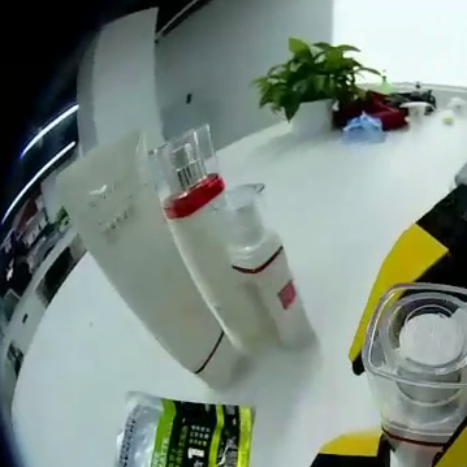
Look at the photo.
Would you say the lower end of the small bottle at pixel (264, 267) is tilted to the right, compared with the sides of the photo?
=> Yes.
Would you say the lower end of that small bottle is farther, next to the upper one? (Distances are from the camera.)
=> Yes.
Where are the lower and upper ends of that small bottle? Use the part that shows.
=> (303, 344) and (233, 188)
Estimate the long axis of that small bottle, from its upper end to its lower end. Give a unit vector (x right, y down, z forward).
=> (0.42, 0.87, 0.24)
